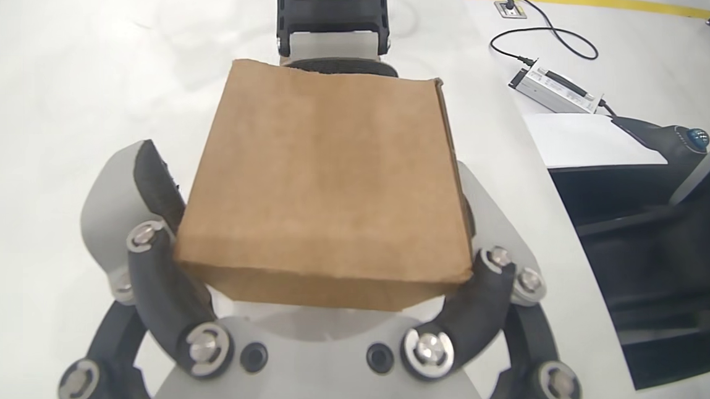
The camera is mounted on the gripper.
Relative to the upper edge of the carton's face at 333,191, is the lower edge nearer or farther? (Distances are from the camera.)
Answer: nearer
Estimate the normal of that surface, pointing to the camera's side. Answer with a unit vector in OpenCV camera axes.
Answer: x=0.13, y=-0.38, z=-0.92
